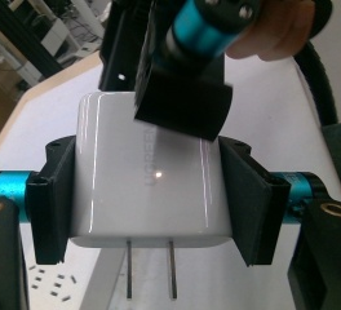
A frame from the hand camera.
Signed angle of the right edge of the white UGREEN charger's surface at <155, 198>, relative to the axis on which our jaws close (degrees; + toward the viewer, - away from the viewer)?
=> 1
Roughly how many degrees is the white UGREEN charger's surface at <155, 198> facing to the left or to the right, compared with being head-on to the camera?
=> 6° right
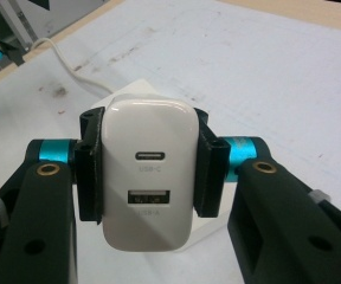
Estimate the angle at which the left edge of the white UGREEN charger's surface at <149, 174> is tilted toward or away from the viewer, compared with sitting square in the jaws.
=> 3° away
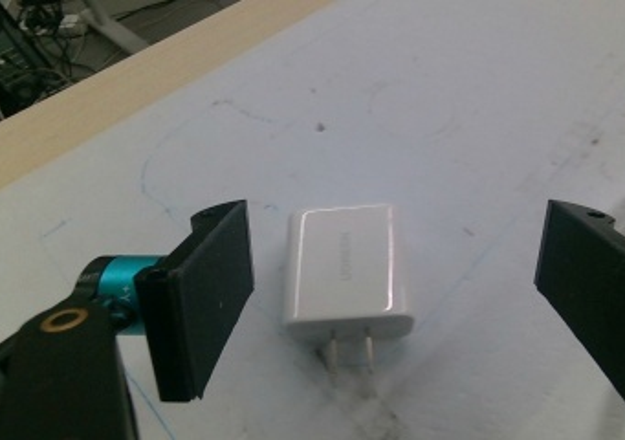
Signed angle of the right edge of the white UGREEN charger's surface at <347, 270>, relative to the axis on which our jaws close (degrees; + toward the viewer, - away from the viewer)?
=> 4
